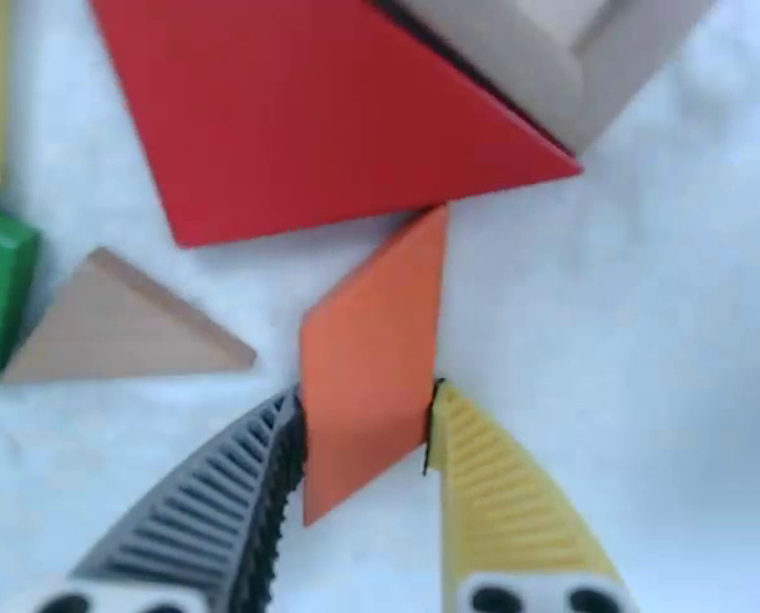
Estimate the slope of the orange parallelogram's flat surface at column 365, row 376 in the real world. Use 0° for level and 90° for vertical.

11°

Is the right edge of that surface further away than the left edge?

yes

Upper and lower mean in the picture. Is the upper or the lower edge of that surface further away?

lower

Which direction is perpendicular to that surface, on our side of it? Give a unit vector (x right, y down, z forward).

(0.22, 0.42, -0.88)

